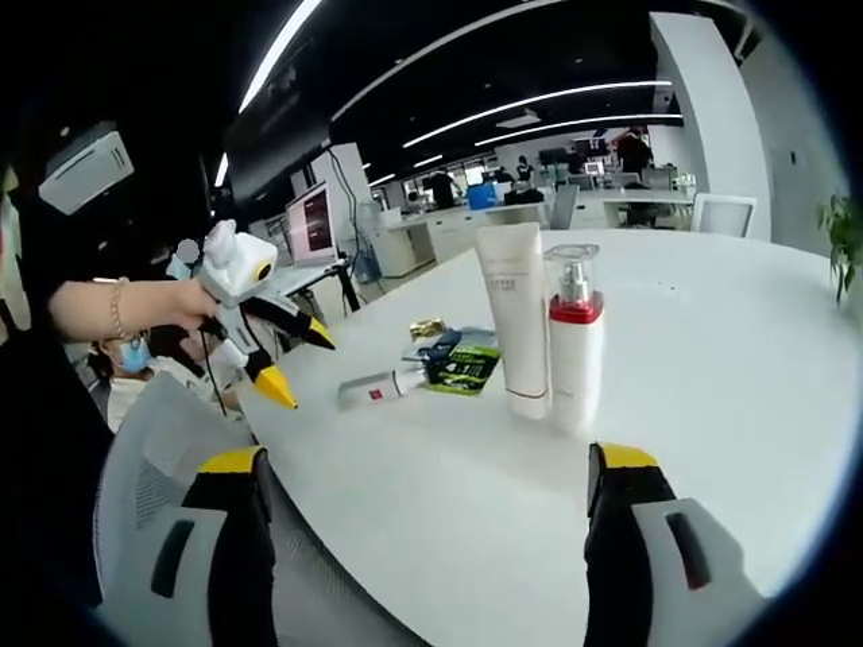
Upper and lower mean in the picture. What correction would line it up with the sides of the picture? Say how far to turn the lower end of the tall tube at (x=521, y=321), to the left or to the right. Turn it to the left by 8 deg
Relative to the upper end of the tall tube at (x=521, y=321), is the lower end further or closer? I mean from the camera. Further
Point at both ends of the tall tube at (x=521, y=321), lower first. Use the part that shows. (x=531, y=419) and (x=504, y=223)
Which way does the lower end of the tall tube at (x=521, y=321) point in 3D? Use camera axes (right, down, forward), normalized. x=0.24, y=0.91, z=0.34
